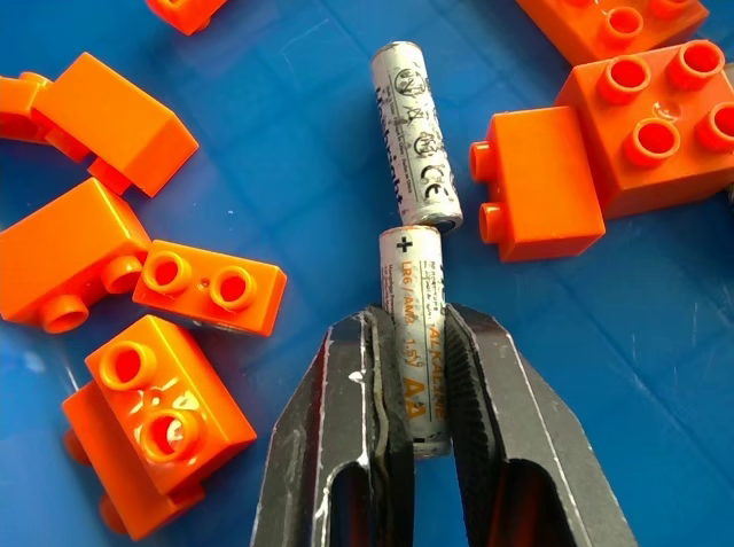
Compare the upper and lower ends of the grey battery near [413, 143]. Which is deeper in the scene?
Upper
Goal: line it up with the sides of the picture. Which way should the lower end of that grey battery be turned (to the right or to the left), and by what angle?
Turn it 13° left
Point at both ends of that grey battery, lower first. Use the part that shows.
[434, 235] and [391, 43]
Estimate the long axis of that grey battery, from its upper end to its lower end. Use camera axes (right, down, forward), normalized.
(0.17, 0.95, -0.26)
